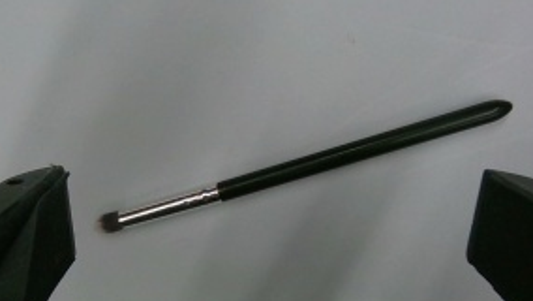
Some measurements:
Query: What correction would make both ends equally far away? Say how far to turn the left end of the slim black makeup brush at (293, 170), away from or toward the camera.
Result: turn it 4 degrees toward the camera
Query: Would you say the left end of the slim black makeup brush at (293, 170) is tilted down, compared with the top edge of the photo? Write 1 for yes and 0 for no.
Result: 1
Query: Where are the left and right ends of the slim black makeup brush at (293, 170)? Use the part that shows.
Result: (101, 227) and (511, 105)
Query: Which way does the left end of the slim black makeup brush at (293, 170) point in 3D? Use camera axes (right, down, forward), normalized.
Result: [-0.95, 0.30, 0.10]
